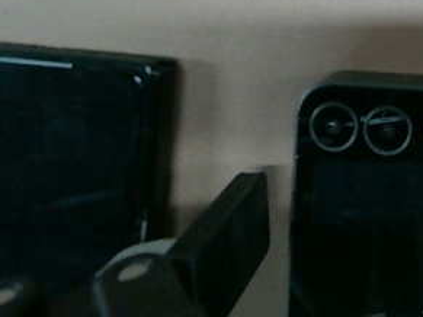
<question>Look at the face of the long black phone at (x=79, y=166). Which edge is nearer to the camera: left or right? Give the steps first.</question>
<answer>Normal (right, down, forward): x=-0.43, y=0.29, z=-0.86
Result: the right edge</answer>
